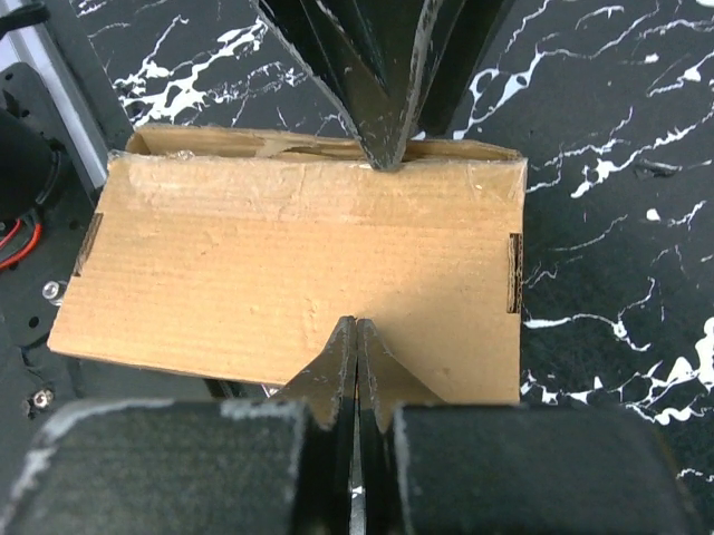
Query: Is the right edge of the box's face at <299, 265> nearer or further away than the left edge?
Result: Nearer
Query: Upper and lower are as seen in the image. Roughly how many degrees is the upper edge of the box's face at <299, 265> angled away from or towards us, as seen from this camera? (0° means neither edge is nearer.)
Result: Away from us by 21 degrees
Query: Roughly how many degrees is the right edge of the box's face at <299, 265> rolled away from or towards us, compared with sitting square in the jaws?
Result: Towards us by 11 degrees
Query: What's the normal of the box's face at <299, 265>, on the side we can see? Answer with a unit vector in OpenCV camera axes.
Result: [-0.20, -0.33, -0.92]
